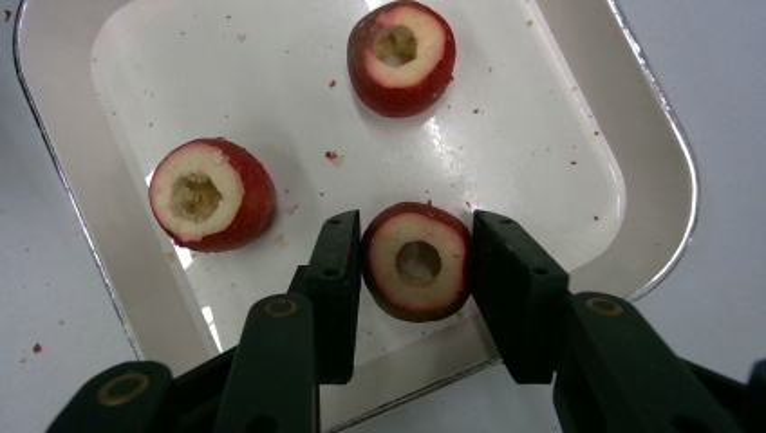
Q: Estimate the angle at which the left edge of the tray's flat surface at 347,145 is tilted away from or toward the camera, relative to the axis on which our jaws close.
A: 5 degrees away from the camera.
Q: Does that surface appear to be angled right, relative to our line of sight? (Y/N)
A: N
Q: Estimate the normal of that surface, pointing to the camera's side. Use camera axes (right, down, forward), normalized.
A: [-0.08, -0.02, -1.00]
